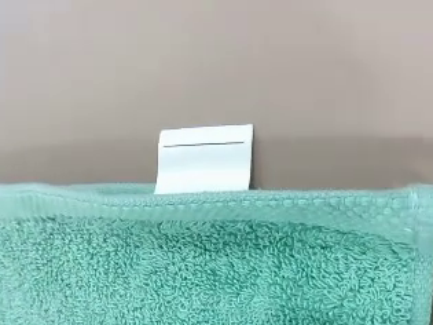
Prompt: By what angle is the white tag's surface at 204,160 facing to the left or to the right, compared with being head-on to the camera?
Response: 27 deg left

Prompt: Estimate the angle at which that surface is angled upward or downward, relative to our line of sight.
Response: 7 deg up

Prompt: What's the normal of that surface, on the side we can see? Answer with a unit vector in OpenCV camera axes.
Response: x=-0.42, y=-0.10, z=-0.90

